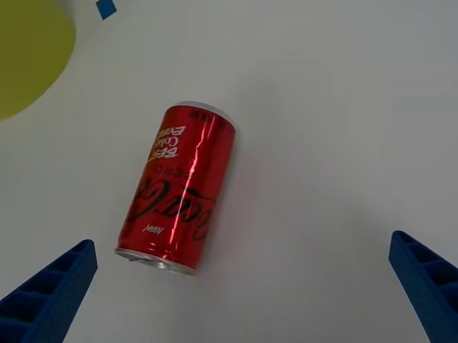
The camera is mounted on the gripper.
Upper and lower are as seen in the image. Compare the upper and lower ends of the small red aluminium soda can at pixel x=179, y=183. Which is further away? upper
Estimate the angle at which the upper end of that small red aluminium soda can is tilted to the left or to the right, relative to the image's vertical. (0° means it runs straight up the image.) right by 18°
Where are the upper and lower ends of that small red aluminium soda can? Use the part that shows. x=205, y=105 and x=152, y=266
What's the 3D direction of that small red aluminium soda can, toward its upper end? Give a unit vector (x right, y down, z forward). x=0.25, y=-0.91, z=0.34
